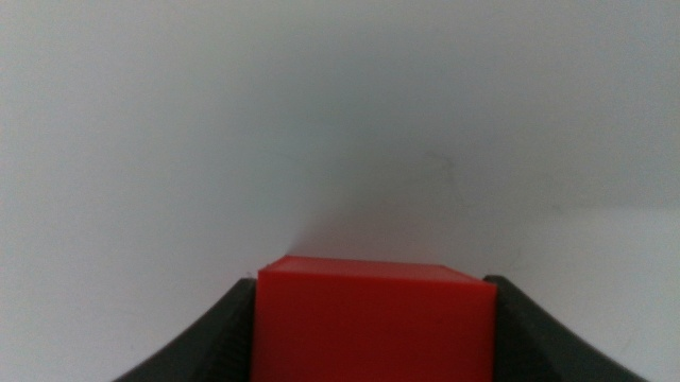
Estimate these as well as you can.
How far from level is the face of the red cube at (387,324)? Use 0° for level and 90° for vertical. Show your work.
Normal (right, down, forward): x=0.07, y=-0.07, z=-1.00
Up: x=0.07, y=-0.01, z=-1.00
Result: 3 deg

